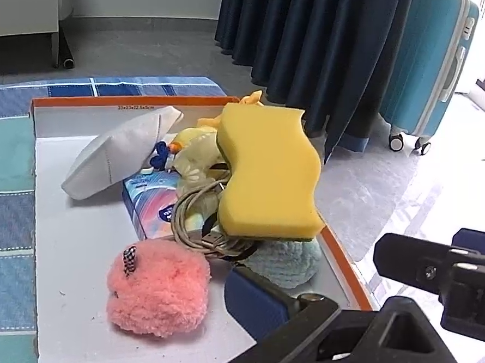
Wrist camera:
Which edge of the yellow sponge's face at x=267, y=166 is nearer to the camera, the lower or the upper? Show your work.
Normal (right, down, forward): (0.21, -0.53, -0.82)
Result: Lower
